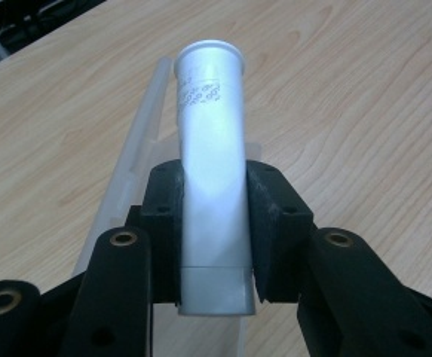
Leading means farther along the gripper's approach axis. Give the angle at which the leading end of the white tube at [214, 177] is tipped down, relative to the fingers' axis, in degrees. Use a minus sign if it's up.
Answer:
-51
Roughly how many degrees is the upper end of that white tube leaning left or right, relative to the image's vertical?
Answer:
1 degree left
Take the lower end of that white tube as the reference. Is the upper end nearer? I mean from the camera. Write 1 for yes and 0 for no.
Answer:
0
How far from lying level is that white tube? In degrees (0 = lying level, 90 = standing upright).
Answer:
14 degrees
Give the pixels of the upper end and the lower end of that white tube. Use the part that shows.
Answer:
[211, 40] and [217, 315]
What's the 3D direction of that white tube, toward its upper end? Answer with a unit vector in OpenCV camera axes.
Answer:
(-0.02, -0.93, 0.36)
